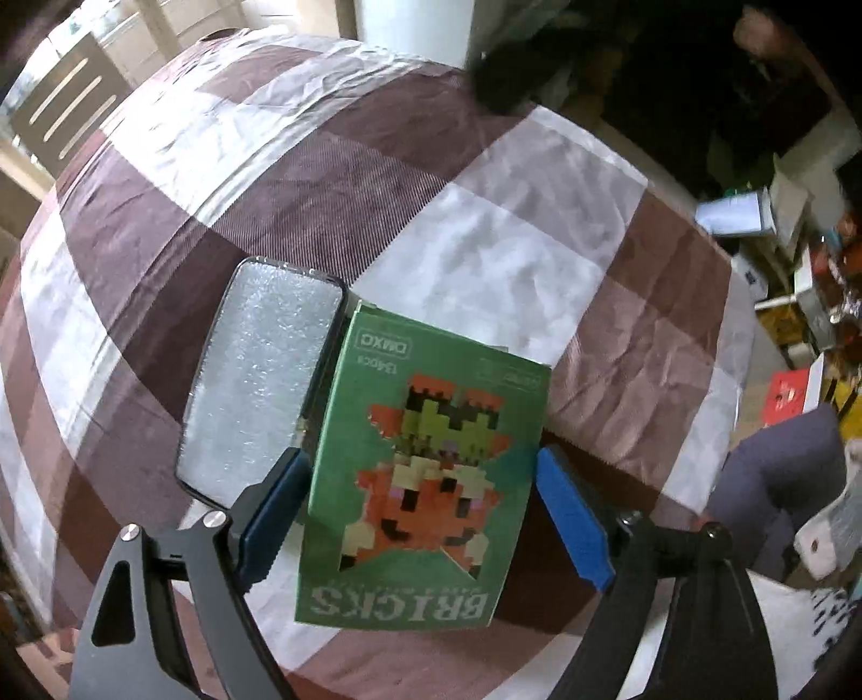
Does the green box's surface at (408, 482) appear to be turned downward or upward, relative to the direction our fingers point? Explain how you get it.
Normal (right, down, forward): [0.27, -0.16, -0.95]
Fingers: [-0.03, -0.23, 0.97]
Result: Upward

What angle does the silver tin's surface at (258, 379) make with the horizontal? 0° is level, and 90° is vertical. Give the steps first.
Normal (right, down, forward): [0.04, -0.20, -0.98]
Up: [0.06, -0.20, -0.98]
Result: 1 degree

